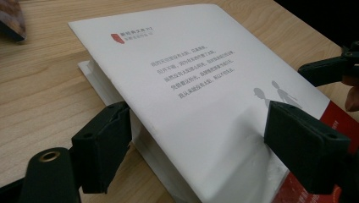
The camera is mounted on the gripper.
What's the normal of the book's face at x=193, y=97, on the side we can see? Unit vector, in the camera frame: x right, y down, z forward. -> (0.30, -0.53, -0.79)
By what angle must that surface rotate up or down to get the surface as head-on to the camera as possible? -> turn it 36 degrees down
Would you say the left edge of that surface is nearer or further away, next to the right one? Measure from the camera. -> nearer
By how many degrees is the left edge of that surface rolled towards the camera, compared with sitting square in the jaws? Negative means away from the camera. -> 18
